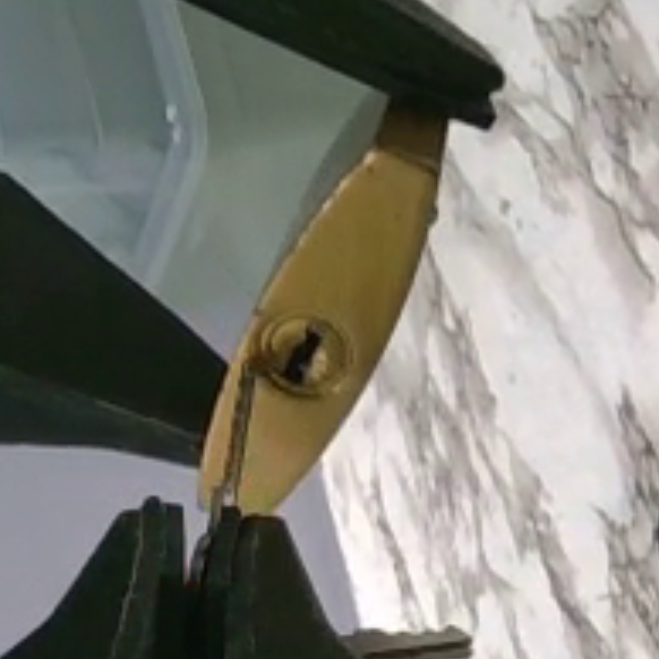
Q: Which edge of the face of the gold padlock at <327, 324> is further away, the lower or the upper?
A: Lower.
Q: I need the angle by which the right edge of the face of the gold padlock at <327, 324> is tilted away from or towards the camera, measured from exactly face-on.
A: 1 deg towards.
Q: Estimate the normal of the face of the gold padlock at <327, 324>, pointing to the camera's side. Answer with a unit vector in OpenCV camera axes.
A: (-0.01, 0.47, -0.88)
